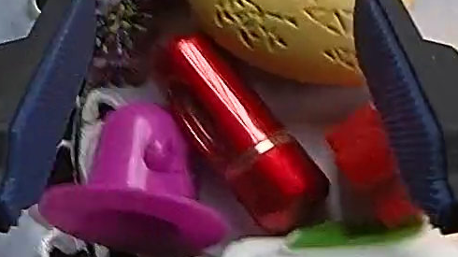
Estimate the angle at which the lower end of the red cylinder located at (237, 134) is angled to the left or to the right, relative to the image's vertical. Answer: right by 35 degrees
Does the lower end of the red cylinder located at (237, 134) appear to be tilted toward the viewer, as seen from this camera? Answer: yes
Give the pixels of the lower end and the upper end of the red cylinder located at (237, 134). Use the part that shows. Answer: (306, 226) and (173, 39)
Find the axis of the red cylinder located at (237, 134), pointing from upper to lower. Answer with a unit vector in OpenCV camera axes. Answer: x=0.53, y=0.80, z=-0.29
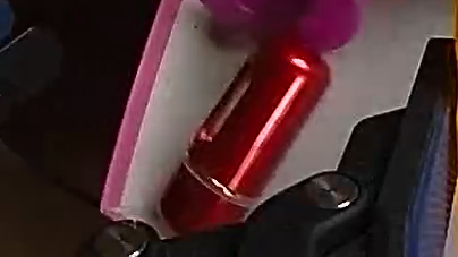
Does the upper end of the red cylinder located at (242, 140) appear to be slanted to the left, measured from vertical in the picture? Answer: no
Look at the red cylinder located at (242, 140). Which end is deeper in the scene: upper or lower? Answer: lower
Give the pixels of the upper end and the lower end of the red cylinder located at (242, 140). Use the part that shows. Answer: (307, 45) and (178, 235)
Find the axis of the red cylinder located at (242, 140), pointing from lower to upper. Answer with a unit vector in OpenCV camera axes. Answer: x=0.56, y=-0.80, z=-0.23
